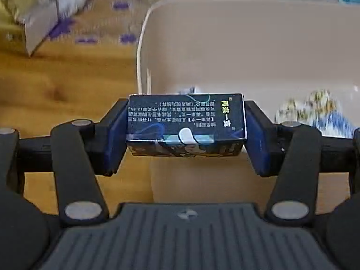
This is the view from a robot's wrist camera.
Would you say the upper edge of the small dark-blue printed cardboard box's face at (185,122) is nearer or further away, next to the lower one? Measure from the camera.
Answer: further away
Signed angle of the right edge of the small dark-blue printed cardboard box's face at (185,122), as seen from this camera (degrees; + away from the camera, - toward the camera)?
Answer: -5
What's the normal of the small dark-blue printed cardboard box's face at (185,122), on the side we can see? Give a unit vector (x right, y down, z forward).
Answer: x=-0.09, y=-0.39, z=-0.92
